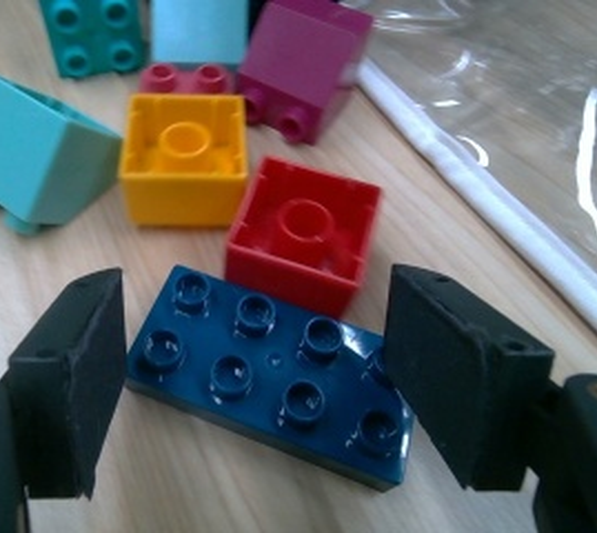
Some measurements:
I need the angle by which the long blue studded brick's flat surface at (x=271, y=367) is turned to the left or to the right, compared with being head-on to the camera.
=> Right by 8 degrees.
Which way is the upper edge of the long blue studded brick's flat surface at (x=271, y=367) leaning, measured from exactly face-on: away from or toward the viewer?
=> Away.
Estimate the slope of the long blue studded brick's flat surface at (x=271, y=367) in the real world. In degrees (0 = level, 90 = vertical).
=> 1 degree.
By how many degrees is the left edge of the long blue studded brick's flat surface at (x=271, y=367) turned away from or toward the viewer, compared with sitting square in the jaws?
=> Toward by 1 degree.
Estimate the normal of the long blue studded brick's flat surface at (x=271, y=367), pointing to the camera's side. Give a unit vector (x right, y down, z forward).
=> x=0.17, y=-0.53, z=-0.83
